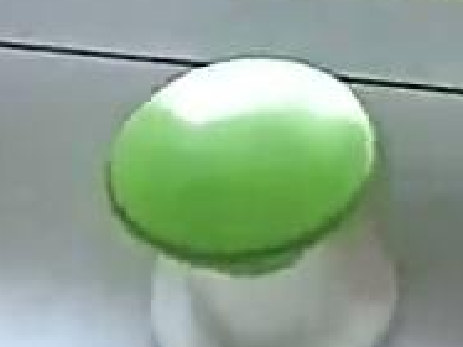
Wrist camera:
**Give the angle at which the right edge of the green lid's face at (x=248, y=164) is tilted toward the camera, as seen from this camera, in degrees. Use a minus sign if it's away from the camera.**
12

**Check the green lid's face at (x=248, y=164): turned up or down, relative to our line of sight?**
up

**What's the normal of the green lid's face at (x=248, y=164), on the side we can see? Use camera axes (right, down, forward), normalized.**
[-0.17, -0.63, -0.76]

